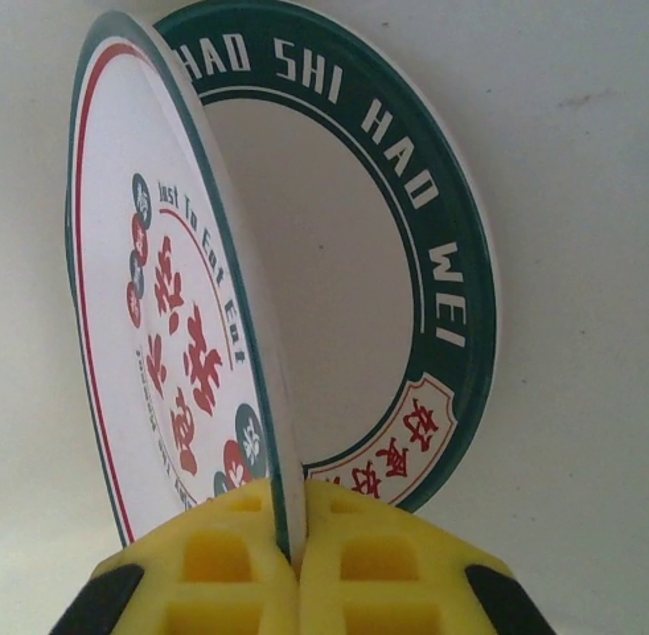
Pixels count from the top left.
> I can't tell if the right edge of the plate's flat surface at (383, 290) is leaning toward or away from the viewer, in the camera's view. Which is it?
Toward the viewer.
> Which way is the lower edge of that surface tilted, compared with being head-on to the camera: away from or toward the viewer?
Away from the viewer.
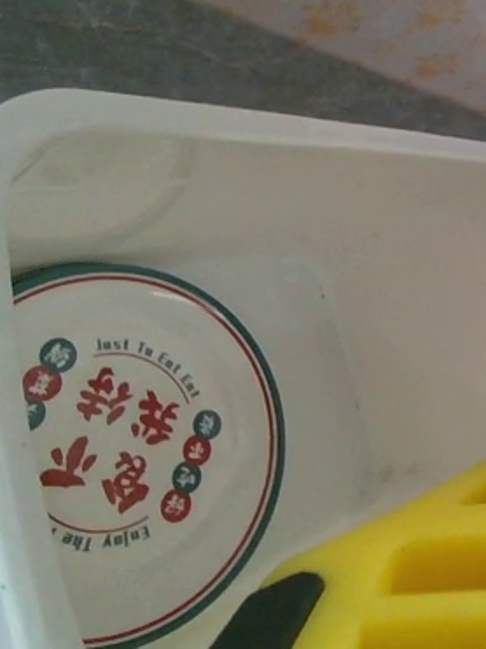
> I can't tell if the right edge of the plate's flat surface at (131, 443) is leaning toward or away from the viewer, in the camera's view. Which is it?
Away from the viewer.
